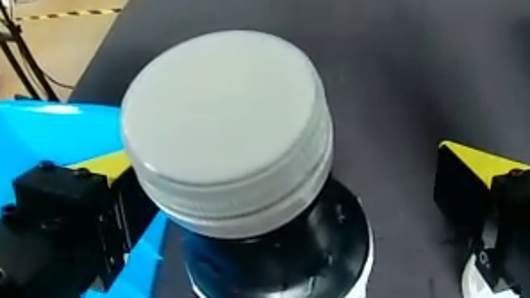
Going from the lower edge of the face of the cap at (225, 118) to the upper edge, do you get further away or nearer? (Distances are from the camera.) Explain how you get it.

Normal (right, down, forward): x=-0.18, y=-0.50, z=-0.85
Result: further away

